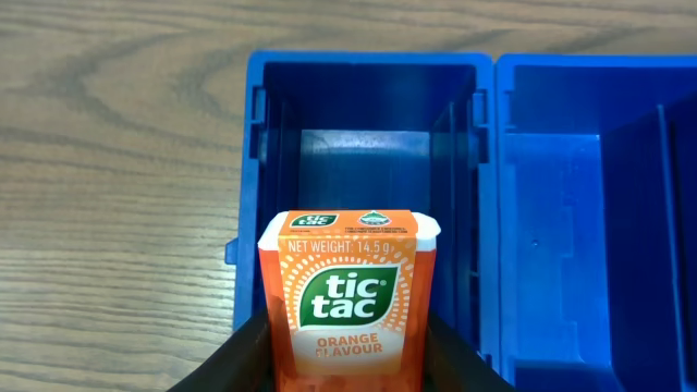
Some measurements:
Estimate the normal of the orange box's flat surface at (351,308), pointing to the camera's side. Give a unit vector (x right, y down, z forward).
x=-0.01, y=0.30, z=-0.95

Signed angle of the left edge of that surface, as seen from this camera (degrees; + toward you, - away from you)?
0

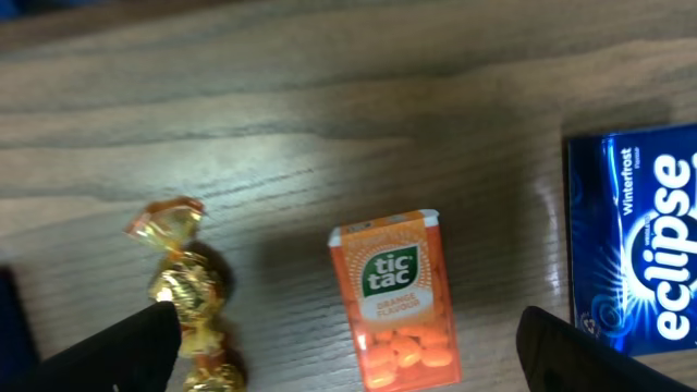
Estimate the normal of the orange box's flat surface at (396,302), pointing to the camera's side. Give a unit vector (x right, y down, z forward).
x=0.04, y=0.12, z=-0.99

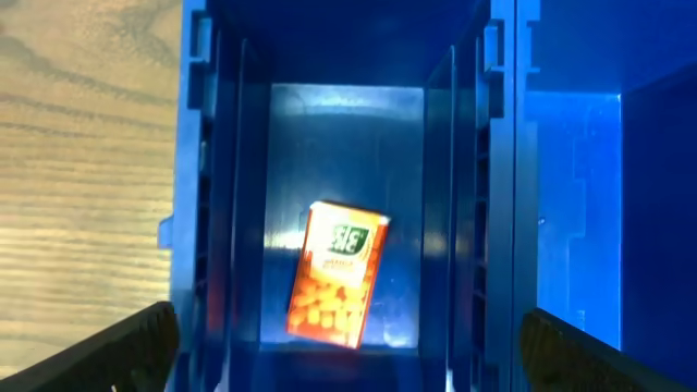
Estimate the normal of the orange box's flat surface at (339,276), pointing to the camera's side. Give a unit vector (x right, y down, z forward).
x=-0.04, y=0.01, z=-1.00

